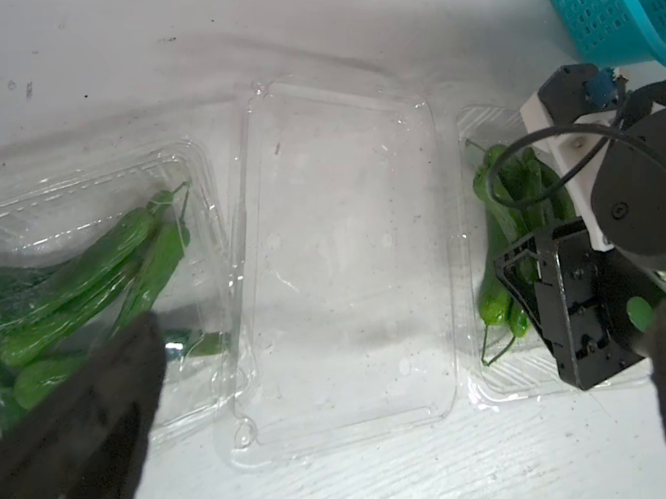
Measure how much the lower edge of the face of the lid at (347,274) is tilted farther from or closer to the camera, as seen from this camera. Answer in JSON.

{"direction": "none", "degrees": 0}

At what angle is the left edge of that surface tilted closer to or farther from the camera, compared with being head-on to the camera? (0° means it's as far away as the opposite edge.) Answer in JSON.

{"direction": "closer", "degrees": 11}

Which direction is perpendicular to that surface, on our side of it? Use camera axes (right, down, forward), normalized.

x=0.16, y=-0.04, z=-0.99

